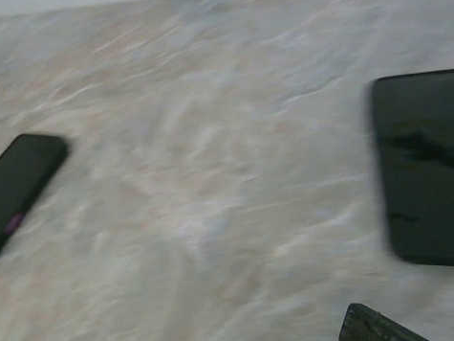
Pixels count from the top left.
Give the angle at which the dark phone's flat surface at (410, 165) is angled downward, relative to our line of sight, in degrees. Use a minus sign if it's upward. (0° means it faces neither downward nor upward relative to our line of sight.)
-41
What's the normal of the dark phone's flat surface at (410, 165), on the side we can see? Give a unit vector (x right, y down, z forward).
x=-0.20, y=-0.65, z=-0.73
